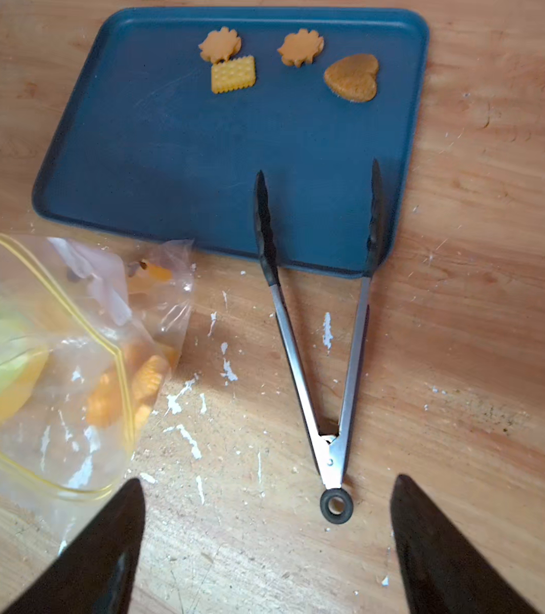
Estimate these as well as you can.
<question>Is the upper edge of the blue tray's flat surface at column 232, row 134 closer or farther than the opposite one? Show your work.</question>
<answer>Normal (right, down, forward): (-0.18, -0.25, -0.95)
Result: farther</answer>
